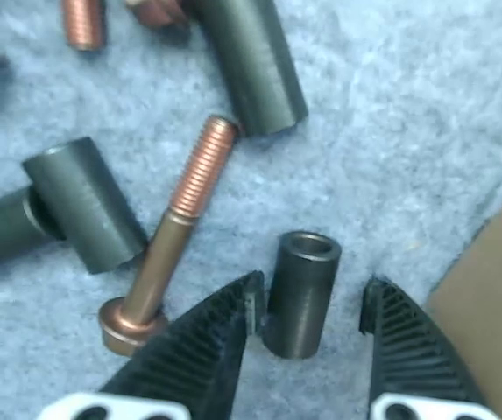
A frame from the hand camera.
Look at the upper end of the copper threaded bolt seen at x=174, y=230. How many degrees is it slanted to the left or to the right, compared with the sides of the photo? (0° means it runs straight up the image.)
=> 24° right
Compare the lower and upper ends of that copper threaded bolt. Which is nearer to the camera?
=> upper
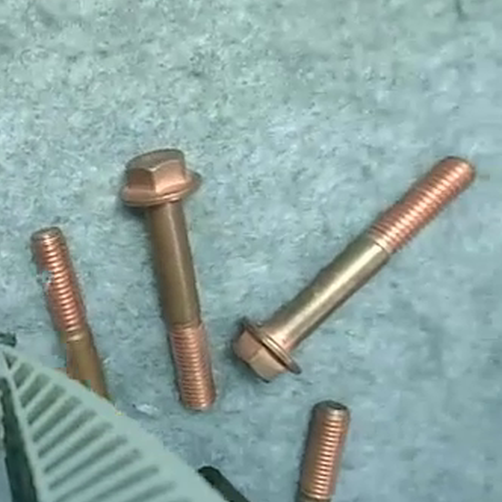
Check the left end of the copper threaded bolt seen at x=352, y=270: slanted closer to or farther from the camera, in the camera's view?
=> closer
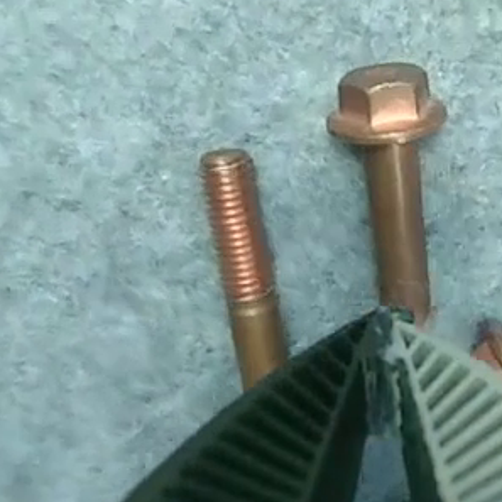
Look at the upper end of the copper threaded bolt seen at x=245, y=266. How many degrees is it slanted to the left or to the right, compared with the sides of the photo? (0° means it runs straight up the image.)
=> 11° left
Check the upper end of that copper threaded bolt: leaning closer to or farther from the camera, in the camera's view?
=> closer
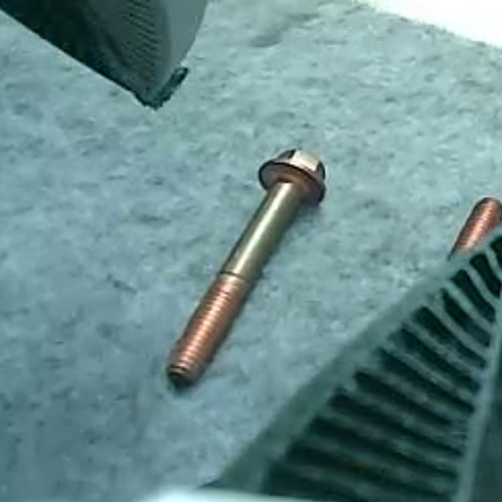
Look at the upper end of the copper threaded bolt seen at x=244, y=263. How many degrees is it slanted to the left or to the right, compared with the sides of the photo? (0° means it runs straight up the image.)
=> 30° right
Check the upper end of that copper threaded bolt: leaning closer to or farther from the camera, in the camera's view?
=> farther
